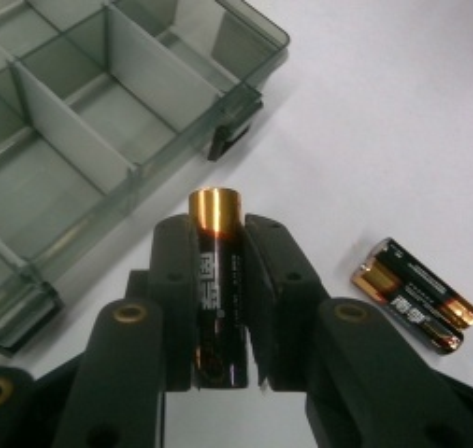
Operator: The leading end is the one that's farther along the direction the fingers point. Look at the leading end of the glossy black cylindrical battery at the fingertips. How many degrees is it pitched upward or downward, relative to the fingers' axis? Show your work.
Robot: Ends: upper (219,188); lower (221,387)
Axis, lower to upper (right, down, forward): (-0.03, -0.95, 0.32)
Fingers: (-0.14, -0.30, 0.94)
Result: up by 54°
